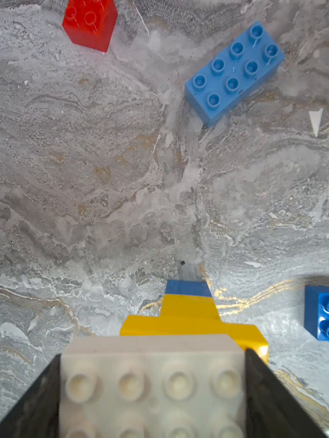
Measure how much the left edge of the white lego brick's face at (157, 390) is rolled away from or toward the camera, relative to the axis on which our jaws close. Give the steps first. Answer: Normal (right, down, forward): (0.07, -0.13, -0.99)
Line between the fingertips: (1.00, 0.00, 0.04)
Result: 1 degree toward
